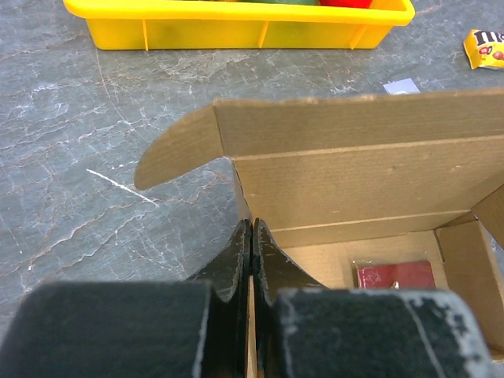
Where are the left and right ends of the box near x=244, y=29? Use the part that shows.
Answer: x=71, y=31 and x=411, y=29
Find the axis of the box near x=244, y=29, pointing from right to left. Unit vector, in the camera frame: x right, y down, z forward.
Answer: x=-0.96, y=0.14, z=-0.25
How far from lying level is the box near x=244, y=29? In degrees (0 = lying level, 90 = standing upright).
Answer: 2 deg.
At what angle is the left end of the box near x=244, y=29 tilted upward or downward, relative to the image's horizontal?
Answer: 0 deg.
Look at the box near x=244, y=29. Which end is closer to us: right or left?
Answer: The left end.
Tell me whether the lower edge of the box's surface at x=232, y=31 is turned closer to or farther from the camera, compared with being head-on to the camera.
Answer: Farther from the camera.
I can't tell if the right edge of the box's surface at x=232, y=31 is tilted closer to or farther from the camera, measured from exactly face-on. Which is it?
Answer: Farther from the camera.
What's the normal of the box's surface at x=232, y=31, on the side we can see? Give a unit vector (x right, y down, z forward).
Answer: x=0.19, y=0.97, z=-0.17
